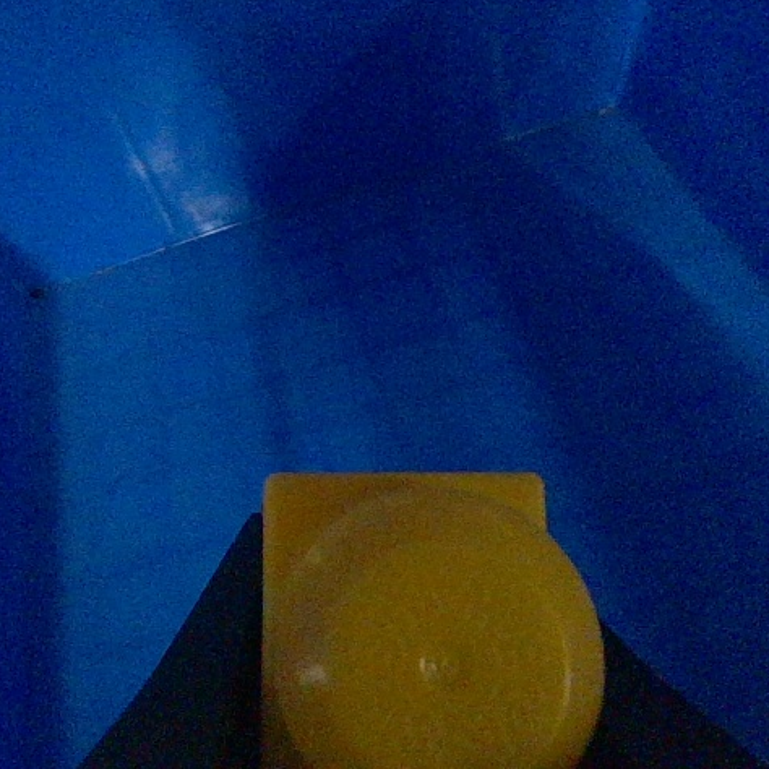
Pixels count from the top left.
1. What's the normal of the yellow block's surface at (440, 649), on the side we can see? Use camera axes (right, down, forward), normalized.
[0.03, -0.38, -0.93]
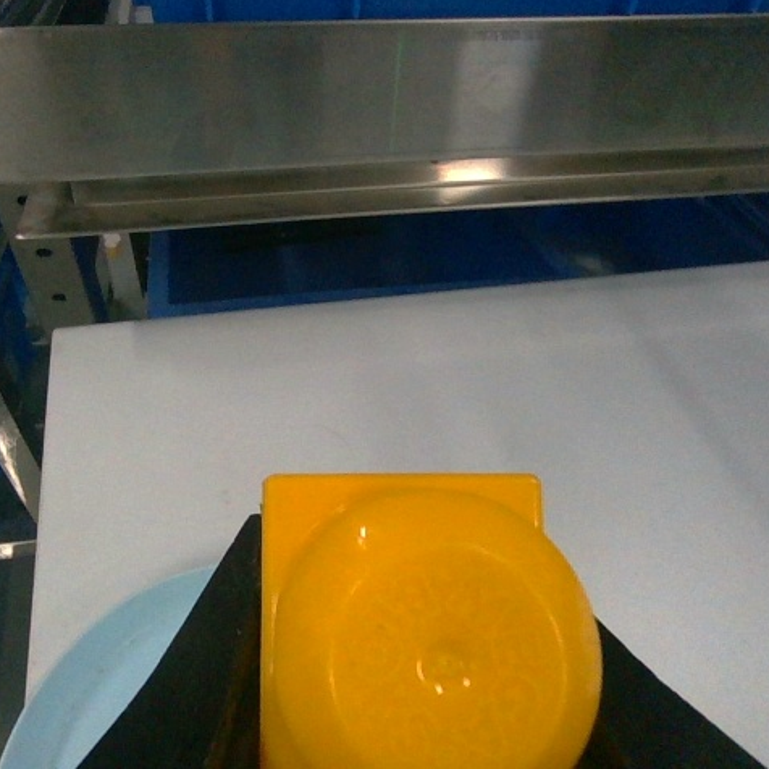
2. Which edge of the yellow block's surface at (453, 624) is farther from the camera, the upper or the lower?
upper
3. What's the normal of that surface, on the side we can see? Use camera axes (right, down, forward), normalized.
[0.10, -0.49, -0.87]
